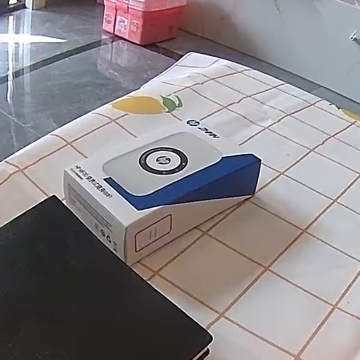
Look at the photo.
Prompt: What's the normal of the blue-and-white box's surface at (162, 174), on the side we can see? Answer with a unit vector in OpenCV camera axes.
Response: [0.06, -0.81, -0.58]

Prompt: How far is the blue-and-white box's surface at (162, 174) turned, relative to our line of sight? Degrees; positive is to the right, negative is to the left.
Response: 4

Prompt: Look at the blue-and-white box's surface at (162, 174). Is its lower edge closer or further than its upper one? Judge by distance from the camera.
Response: Closer.

